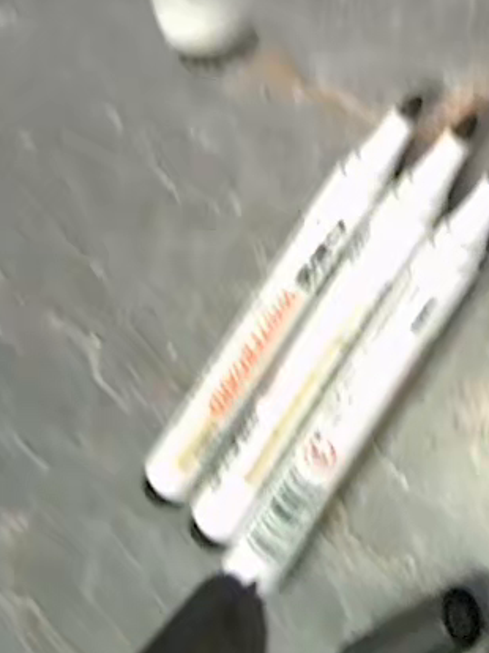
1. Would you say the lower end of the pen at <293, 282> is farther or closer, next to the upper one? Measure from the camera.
Farther
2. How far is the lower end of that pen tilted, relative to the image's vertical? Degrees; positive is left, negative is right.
33
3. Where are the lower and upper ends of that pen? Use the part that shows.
<154, 498> and <415, 92>
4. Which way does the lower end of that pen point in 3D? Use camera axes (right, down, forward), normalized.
x=-0.46, y=0.71, z=0.53
